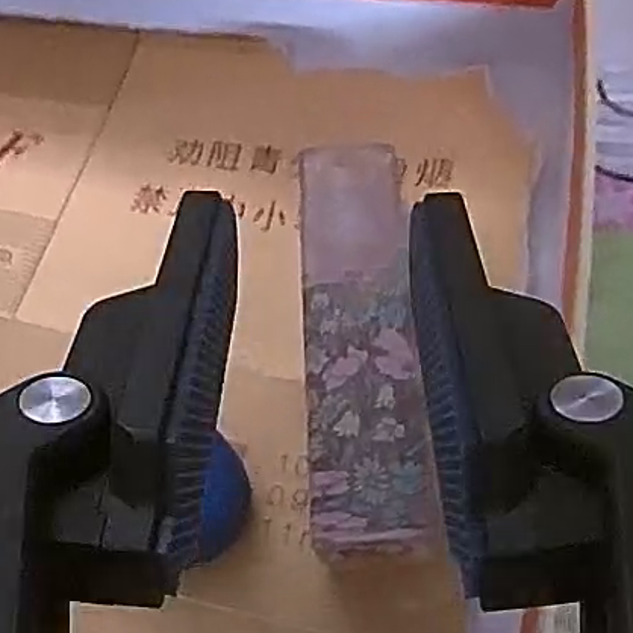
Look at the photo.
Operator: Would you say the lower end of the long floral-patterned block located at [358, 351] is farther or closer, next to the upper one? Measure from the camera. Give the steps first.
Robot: Ends: lower [369, 556]; upper [347, 144]
Axis, upper to lower (right, down, forward): (0.02, 0.89, -0.45)
Result: closer
